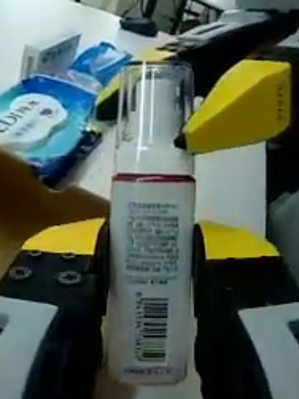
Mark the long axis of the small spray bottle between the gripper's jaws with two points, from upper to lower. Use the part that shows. (155,63) and (146,384)
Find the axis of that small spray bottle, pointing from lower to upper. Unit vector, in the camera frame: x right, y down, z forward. x=0.03, y=-1.00, z=0.00
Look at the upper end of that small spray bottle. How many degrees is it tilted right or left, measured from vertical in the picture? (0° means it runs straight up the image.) 2 deg right.
